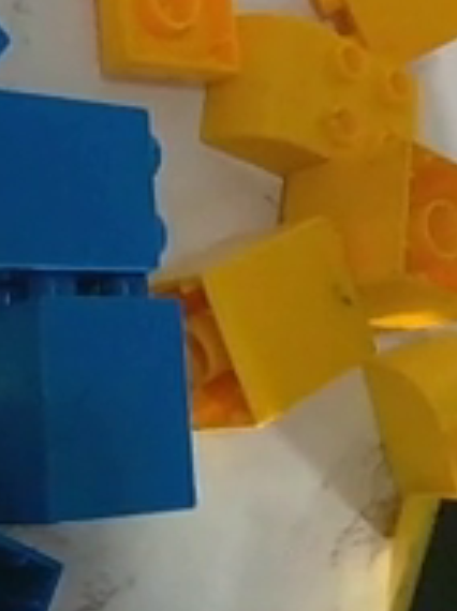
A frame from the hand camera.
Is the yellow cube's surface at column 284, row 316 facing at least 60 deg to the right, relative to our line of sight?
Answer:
nope
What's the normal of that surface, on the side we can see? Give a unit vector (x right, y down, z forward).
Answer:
(0.64, -0.13, -0.76)
